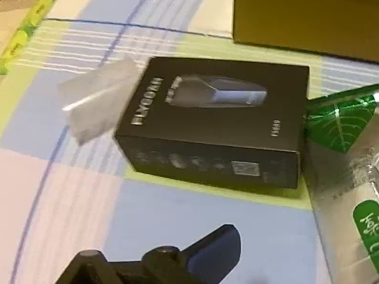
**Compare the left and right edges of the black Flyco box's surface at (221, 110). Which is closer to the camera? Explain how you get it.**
Normal (right, down, forward): [-0.29, -0.58, -0.77]
Result: Right.

